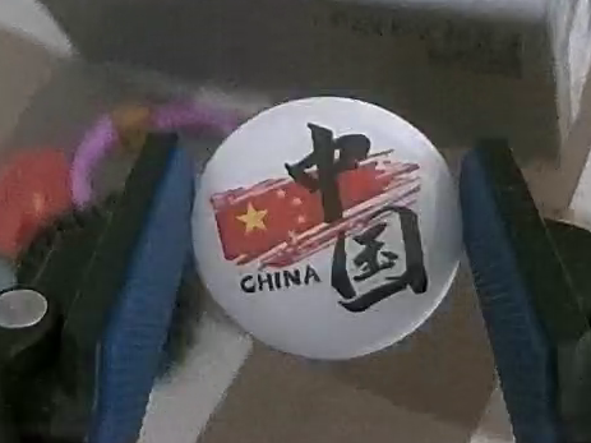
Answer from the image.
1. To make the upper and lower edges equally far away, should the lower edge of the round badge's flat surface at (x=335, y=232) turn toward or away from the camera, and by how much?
turn it away from the camera by 9°
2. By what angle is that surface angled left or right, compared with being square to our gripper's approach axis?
right by 1°
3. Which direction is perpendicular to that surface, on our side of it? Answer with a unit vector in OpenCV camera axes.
x=-0.02, y=-0.18, z=-0.98
